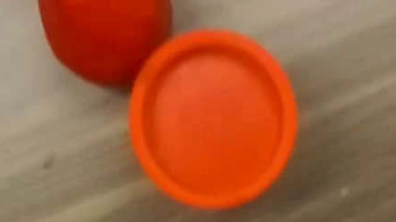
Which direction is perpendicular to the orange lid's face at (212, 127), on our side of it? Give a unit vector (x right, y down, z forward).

[-0.05, -0.06, -1.00]

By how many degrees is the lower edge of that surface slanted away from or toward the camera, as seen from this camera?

toward the camera by 2°

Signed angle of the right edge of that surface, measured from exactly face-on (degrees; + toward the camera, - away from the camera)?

2

